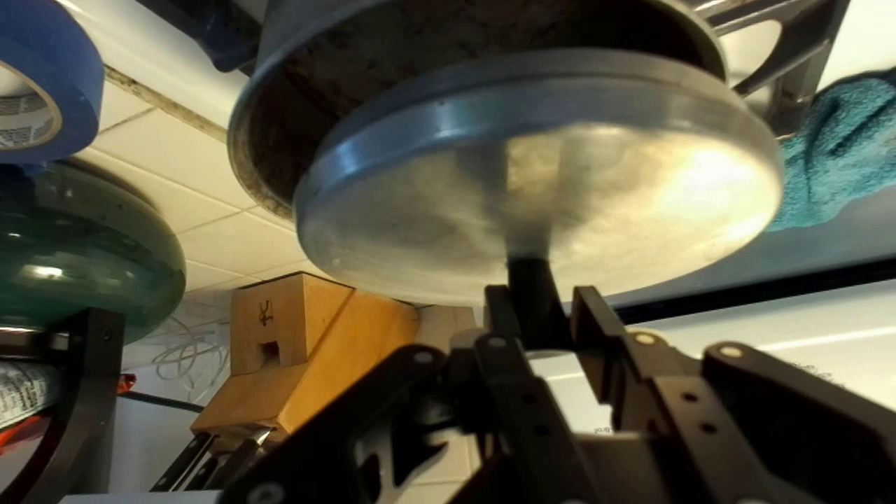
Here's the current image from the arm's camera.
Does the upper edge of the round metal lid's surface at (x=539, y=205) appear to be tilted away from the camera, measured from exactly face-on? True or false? False
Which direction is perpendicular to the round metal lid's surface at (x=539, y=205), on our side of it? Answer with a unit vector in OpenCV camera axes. x=0.05, y=0.92, z=-0.40
